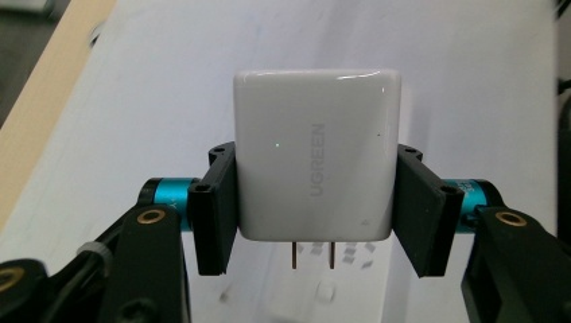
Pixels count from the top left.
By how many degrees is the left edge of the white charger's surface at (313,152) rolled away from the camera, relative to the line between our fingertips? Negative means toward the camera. 3
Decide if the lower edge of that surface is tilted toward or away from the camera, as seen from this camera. away from the camera
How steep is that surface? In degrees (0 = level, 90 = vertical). 30°
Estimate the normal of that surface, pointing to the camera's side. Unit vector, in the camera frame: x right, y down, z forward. x=-0.06, y=0.22, z=-0.97
